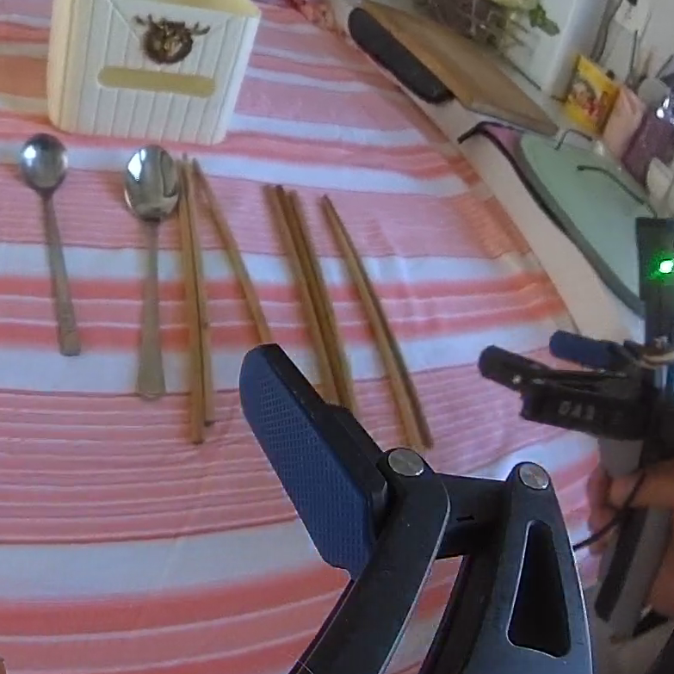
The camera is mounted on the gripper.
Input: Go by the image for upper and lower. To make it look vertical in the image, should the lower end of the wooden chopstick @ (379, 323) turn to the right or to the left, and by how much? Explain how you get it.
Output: Ends: lower (422, 452); upper (323, 197)
Result: Turn it 21° to the left
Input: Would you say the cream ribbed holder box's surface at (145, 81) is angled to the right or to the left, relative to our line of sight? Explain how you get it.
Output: Normal (right, down, forward): [0.35, 0.82, -0.45]
Result: To the right
